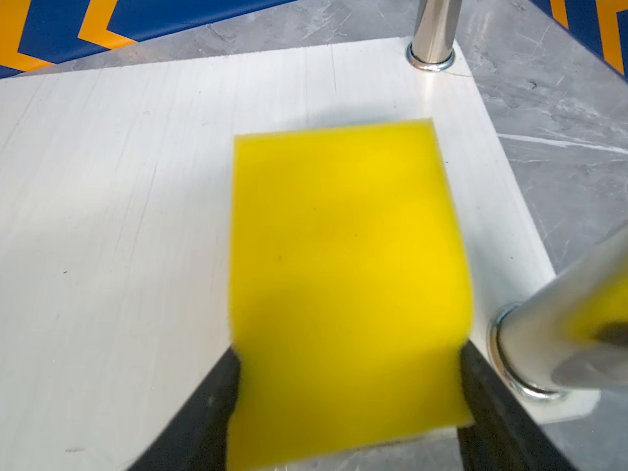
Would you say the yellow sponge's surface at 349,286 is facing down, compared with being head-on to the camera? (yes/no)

no

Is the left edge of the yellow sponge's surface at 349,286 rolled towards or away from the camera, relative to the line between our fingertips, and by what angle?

2° towards the camera

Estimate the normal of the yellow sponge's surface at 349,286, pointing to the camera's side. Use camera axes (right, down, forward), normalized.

x=-0.07, y=-0.35, z=-0.93

